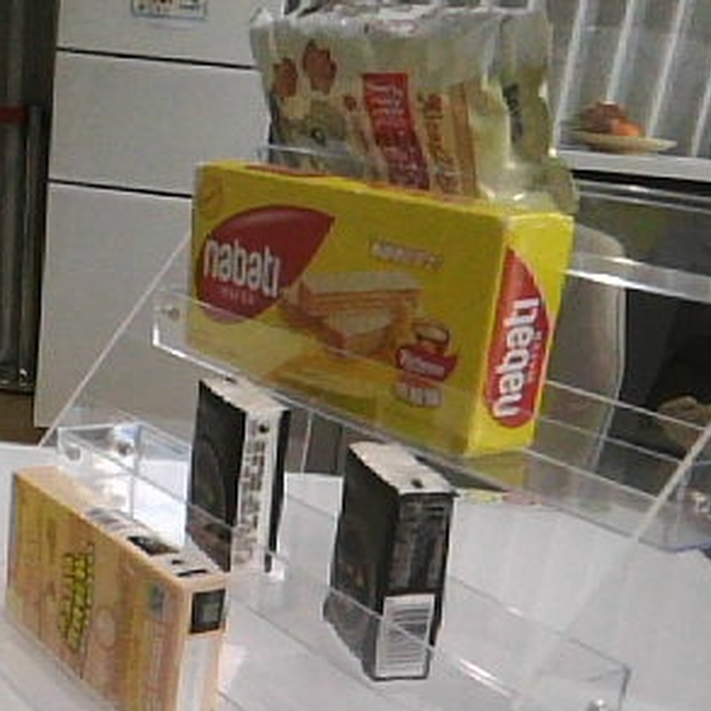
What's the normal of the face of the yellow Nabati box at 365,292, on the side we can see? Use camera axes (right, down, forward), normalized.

(-0.73, 0.09, -0.68)

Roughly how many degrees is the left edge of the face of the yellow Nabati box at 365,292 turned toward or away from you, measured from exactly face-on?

Away by 47 degrees

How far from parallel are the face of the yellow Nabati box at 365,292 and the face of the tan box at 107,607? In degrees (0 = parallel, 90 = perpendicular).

4 degrees

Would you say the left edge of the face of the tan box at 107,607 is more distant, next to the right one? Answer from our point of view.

Yes

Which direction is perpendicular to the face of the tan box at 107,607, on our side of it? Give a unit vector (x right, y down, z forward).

(-0.73, 0.02, -0.68)

